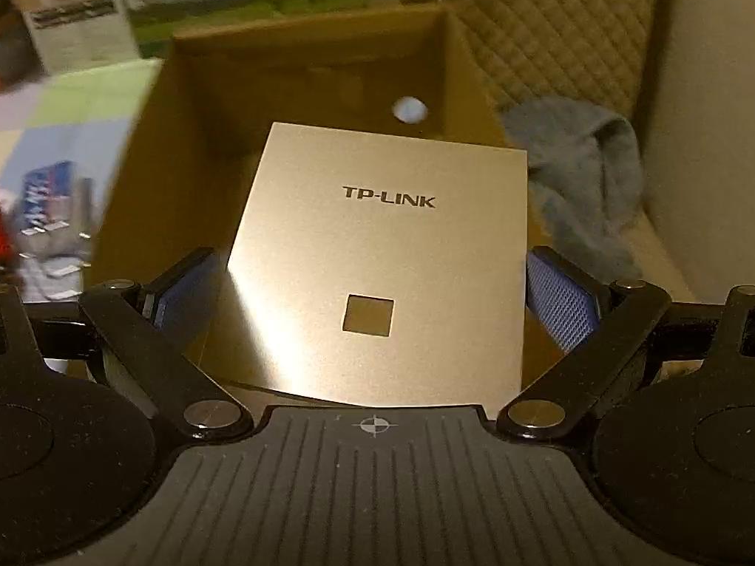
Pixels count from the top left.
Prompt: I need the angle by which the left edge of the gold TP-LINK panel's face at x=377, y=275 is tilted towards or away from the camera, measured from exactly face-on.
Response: 1° away

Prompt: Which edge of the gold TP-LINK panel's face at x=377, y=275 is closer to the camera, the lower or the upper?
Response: lower

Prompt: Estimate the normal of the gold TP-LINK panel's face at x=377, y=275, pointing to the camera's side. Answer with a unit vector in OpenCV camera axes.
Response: [-0.01, -0.35, -0.94]

